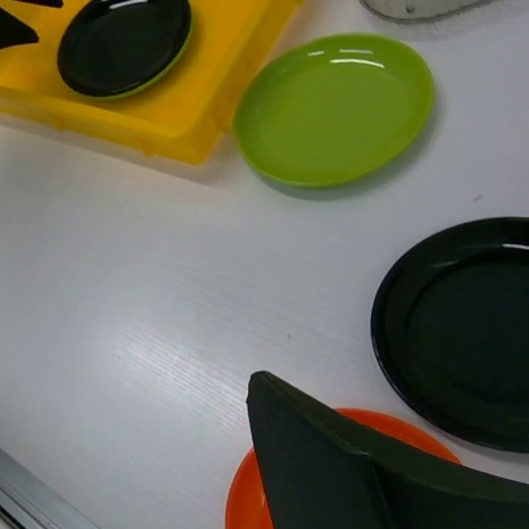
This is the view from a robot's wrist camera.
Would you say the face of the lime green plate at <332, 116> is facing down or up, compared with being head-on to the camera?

up

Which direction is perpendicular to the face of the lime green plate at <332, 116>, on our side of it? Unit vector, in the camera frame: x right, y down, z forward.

x=-0.18, y=-0.42, z=-0.89

